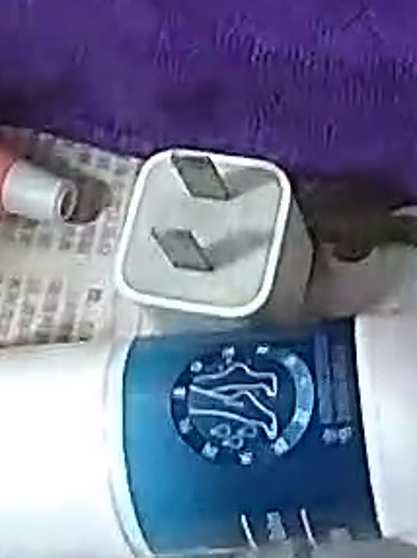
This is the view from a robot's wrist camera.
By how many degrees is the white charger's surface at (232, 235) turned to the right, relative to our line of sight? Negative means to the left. -8
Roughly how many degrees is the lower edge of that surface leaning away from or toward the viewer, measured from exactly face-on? toward the viewer by 21 deg
